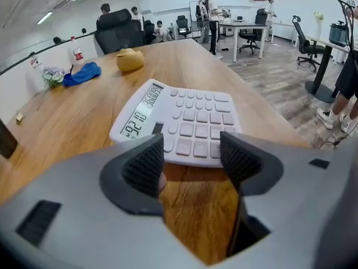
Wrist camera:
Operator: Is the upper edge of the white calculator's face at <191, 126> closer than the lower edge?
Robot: Nope.
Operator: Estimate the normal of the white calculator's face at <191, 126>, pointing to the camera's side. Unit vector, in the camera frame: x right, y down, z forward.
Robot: x=-0.03, y=-0.45, z=-0.89
